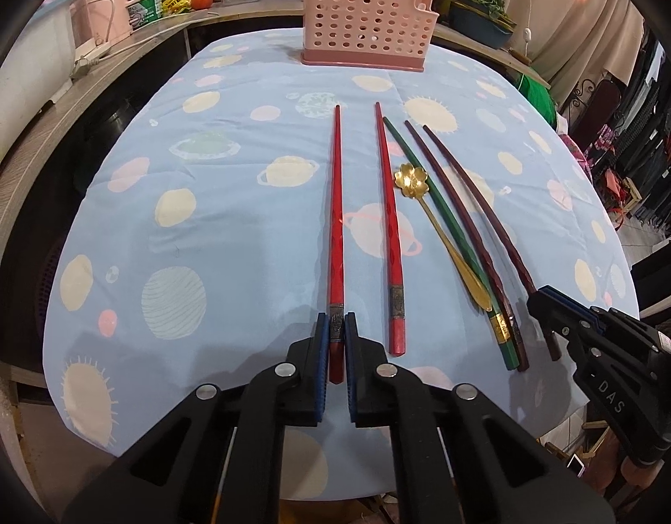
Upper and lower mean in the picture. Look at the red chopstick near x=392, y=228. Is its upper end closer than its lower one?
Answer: No.
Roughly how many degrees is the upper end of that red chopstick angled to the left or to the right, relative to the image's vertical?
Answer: 5 degrees to the left.
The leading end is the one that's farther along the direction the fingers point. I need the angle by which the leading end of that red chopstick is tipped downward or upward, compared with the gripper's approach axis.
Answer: 47 degrees upward.
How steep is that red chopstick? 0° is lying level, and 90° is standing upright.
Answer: 1 degree.
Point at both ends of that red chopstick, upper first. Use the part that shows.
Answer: x=376, y=102 and x=398, y=356
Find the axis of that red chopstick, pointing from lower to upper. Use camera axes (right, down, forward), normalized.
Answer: (0.04, -0.90, 0.43)
